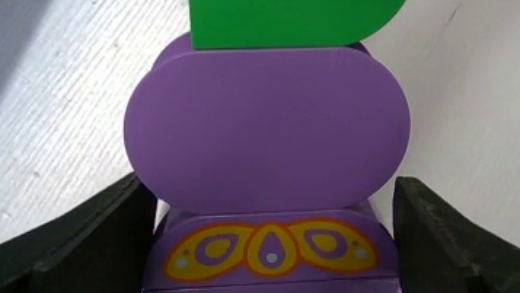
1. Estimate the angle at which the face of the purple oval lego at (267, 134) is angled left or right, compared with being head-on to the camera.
3° right
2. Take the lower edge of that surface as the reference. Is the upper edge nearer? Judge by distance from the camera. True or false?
true
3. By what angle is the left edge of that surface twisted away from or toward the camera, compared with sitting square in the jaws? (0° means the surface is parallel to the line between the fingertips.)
6° toward the camera
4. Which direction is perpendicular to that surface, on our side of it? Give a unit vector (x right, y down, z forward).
(0.04, 0.39, -0.92)
